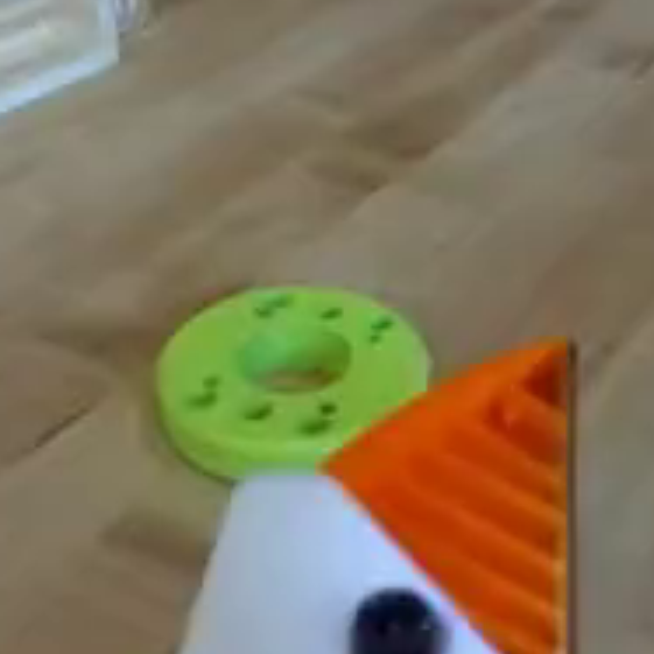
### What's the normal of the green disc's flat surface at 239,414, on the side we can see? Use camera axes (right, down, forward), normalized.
[-0.05, -0.80, -0.59]

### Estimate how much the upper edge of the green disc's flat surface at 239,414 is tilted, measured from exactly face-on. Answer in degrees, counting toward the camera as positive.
-50

